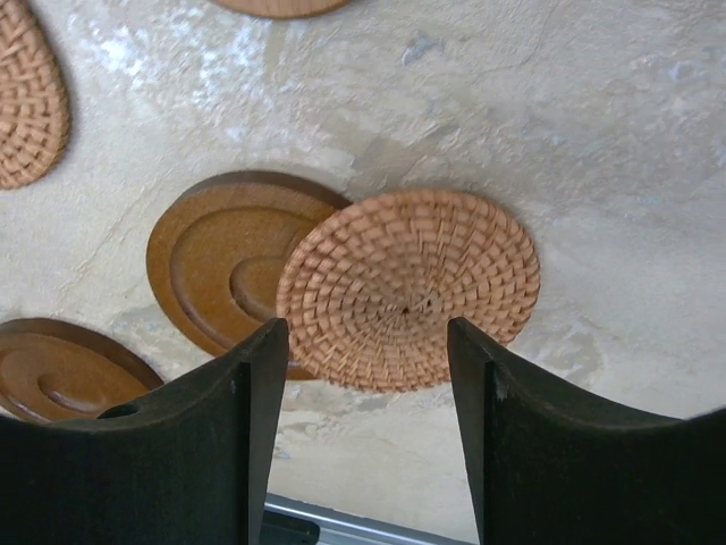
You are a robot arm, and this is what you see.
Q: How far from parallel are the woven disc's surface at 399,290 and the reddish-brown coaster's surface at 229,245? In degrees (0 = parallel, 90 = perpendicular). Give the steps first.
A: Normal (right, down, forward): [0.10, 0.62, -0.78]
Other normal: [-0.02, 0.69, -0.72]
Result: 9 deg.
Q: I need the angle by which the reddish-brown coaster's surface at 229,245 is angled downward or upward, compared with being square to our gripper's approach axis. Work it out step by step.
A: Normal (right, down, forward): [-0.02, 0.69, -0.72]
Fingers: [0.01, -0.77, 0.64]
Result: Up by 7 deg.
